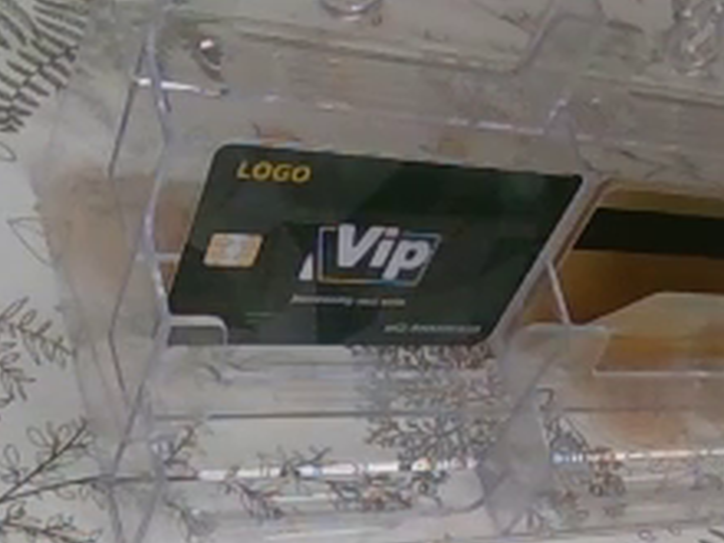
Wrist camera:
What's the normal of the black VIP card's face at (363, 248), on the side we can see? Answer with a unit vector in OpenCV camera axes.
x=0.34, y=0.68, z=-0.65
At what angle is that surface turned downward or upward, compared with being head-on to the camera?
46° downward
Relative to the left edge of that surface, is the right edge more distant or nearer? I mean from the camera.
more distant
